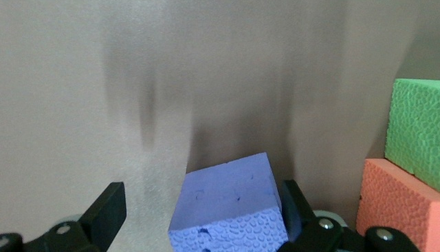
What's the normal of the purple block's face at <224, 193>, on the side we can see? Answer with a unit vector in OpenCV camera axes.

[-0.25, -0.92, -0.31]

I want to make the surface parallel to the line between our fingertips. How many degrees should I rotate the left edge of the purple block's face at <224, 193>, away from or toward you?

turn it toward me by 14 degrees

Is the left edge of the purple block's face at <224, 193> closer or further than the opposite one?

further

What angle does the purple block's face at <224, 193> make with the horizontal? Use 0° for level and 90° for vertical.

90 degrees

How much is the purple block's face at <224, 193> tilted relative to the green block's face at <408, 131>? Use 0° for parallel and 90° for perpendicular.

72 degrees

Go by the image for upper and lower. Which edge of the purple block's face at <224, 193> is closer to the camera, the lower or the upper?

the lower edge

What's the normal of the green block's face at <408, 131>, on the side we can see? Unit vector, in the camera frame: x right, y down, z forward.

[-1.00, -0.04, -0.06]

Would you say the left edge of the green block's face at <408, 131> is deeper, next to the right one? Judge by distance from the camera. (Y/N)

Y

